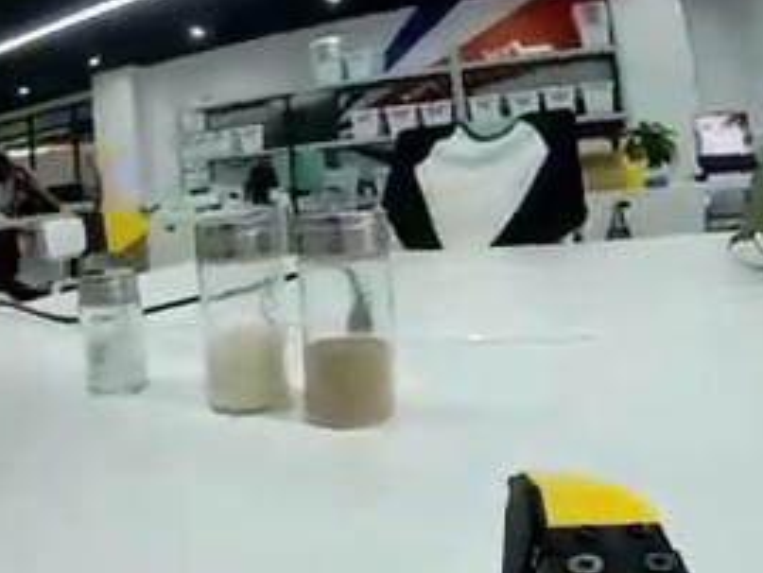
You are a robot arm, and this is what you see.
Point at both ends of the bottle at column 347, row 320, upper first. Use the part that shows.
column 342, row 212 and column 349, row 429

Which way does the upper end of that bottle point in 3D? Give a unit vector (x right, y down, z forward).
(-0.05, -0.99, -0.16)

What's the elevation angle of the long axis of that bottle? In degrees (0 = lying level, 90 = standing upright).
89°

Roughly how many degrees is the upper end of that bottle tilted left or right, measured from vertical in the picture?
left by 2°

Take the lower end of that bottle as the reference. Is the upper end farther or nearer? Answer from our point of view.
nearer

